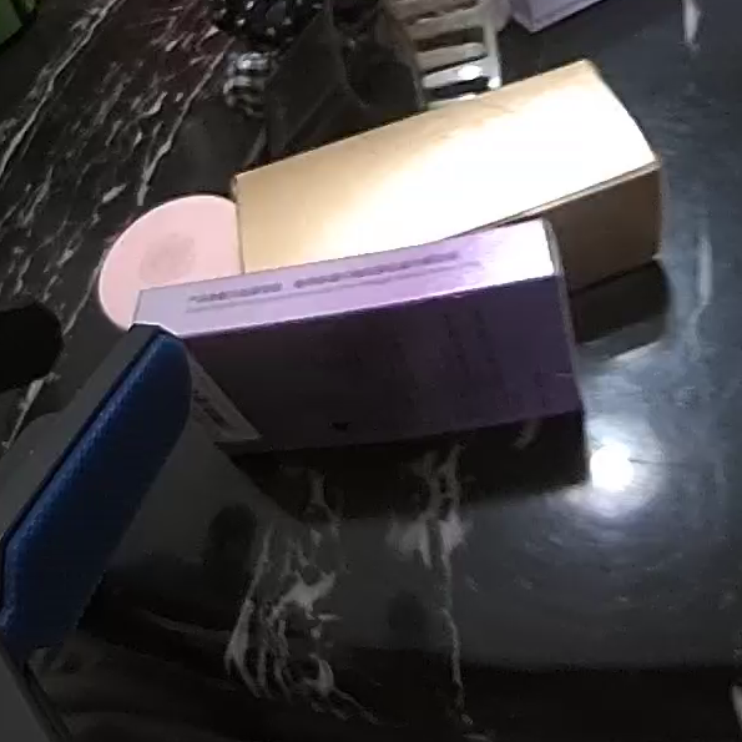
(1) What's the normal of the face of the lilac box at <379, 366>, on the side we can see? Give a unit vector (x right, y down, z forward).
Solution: [-0.02, 0.82, -0.57]
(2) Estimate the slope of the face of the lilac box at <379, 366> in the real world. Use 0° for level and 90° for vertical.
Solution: 87°
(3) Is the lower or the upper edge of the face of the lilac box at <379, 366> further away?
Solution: lower
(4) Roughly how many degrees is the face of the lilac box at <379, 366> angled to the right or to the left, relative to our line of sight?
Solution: 1° left
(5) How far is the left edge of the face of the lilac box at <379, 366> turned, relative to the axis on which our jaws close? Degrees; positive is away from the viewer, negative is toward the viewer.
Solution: -6
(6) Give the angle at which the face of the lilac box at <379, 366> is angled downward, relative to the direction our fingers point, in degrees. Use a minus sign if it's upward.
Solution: 21
